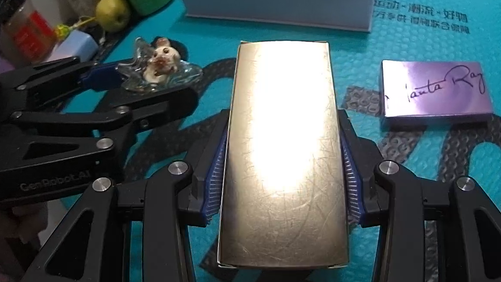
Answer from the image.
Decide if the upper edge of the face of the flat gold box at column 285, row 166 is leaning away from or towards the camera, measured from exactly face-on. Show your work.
Normal (right, down, forward): x=-0.16, y=-0.36, z=-0.92
Result: Away.
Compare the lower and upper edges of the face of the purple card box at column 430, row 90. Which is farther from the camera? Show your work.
Normal (right, down, forward): x=-0.30, y=-0.38, z=-0.87
Result: Upper.
